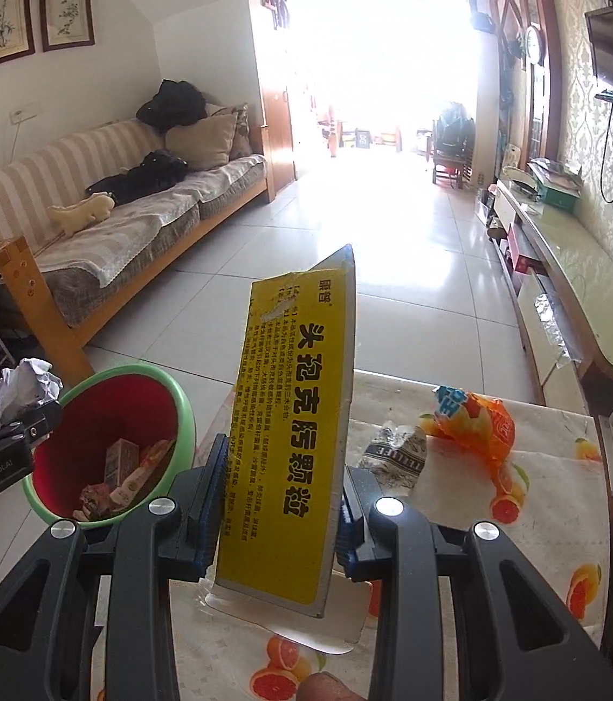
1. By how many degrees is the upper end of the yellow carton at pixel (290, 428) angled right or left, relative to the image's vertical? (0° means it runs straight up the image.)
Right by 6°
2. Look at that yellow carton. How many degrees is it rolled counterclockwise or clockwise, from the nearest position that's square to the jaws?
Clockwise by 7°
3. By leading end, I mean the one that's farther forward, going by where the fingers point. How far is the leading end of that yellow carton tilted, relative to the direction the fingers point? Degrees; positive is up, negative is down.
59
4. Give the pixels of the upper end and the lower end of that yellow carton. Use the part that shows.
(306, 241) and (269, 612)
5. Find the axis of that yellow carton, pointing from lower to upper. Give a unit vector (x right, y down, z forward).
(0.08, -0.94, 0.33)
